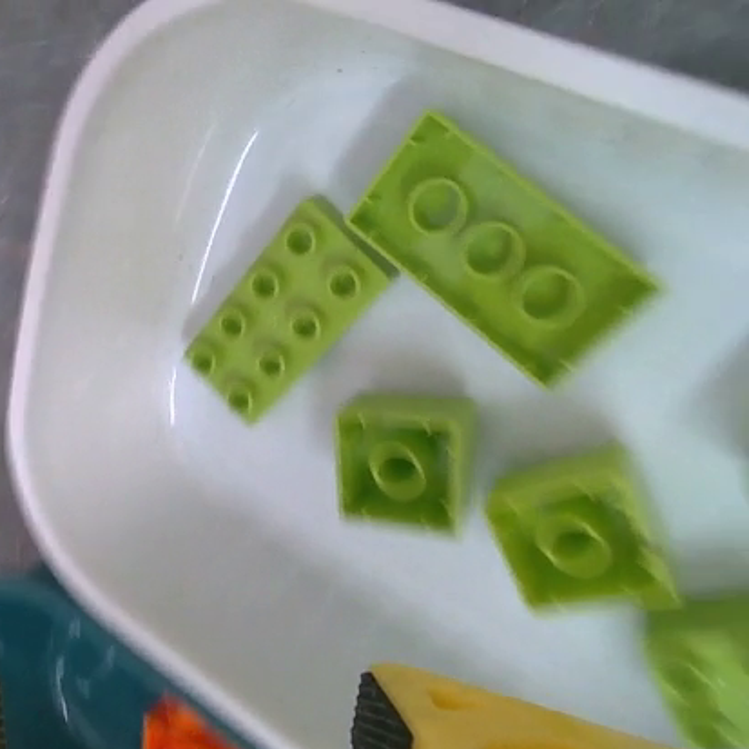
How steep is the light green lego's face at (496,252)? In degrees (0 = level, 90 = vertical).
0 deg.
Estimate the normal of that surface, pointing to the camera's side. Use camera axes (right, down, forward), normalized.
x=-0.33, y=0.27, z=-0.90
